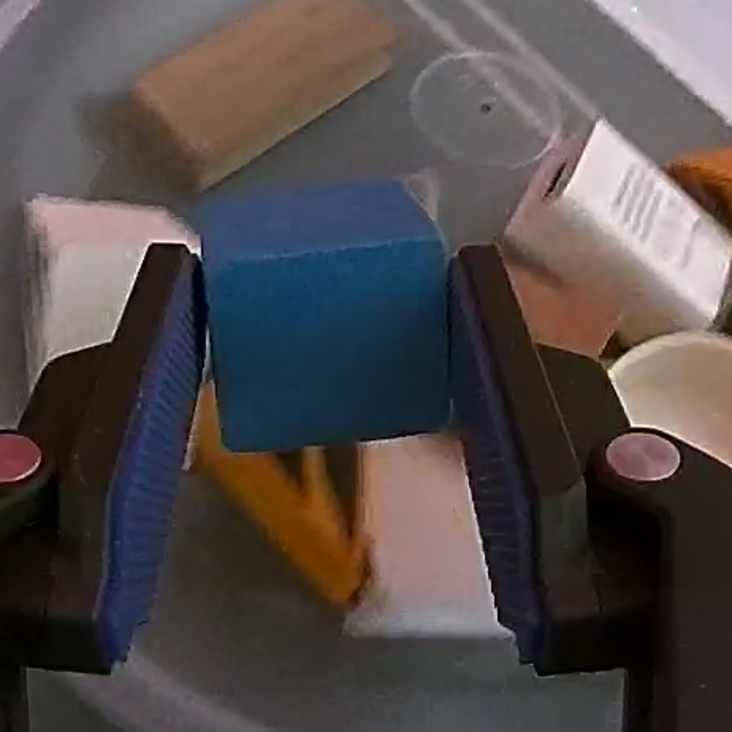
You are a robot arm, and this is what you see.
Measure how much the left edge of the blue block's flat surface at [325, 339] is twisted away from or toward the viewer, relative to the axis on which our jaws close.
0°
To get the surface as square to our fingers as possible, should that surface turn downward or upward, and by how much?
turn it down by 10°
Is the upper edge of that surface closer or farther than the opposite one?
closer
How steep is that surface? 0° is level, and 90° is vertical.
50°
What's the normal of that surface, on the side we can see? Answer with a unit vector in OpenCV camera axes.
(0.05, 0.44, -0.90)
